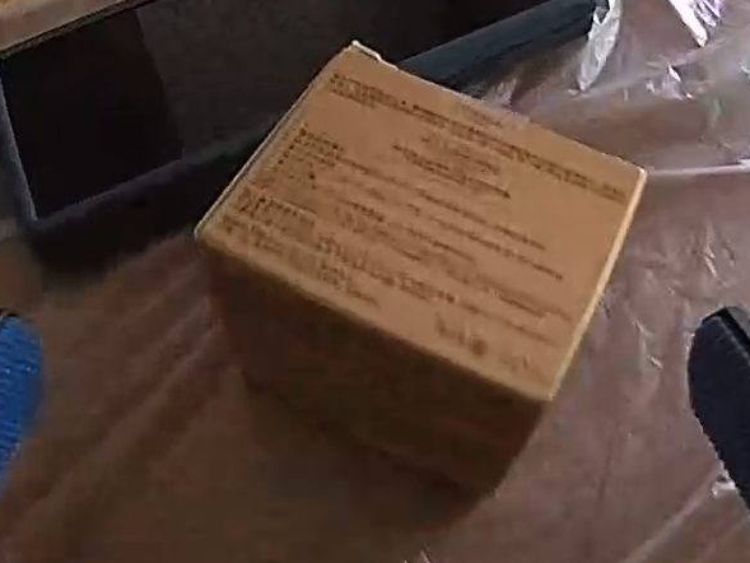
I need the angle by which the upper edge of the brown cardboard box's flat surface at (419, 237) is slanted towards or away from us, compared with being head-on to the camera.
away by 29 degrees
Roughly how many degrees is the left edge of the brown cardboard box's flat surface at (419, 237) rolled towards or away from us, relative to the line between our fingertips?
away by 2 degrees
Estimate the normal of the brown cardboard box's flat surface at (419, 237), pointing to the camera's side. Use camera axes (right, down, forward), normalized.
x=-0.01, y=-0.44, z=-0.90
